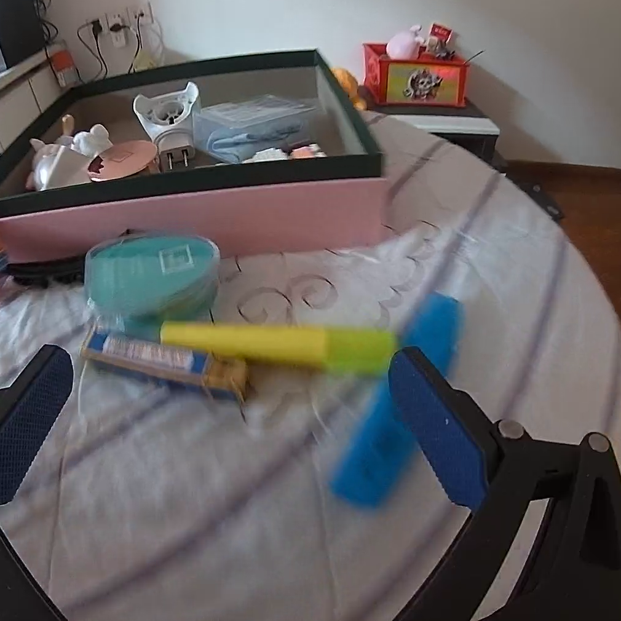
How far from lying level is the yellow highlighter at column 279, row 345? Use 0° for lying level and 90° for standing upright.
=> 3°
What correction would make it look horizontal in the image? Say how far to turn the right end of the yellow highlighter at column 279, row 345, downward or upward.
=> turn it upward by 6°
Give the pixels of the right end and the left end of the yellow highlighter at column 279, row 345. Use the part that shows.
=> column 398, row 354 and column 160, row 330
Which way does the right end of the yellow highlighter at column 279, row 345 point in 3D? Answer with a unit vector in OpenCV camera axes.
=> [1.00, 0.09, 0.00]
